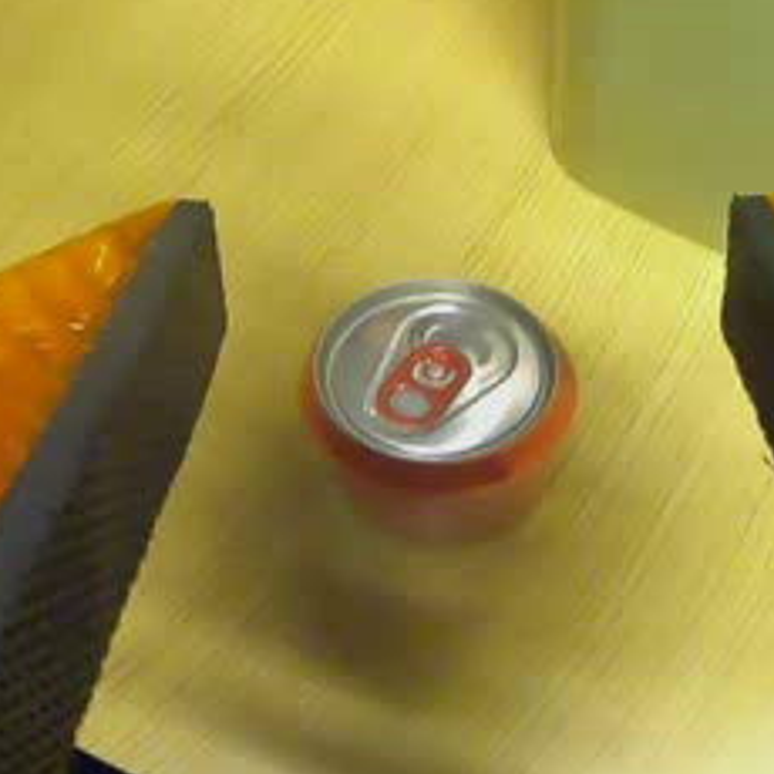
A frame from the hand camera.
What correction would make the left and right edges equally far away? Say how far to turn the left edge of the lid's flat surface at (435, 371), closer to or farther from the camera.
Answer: turn it farther from the camera by 2 degrees
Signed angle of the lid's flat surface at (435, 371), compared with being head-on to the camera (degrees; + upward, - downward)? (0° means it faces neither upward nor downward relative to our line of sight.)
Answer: 11
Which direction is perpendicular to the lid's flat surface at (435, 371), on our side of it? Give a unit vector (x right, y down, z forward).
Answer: [-0.01, -0.18, -0.98]
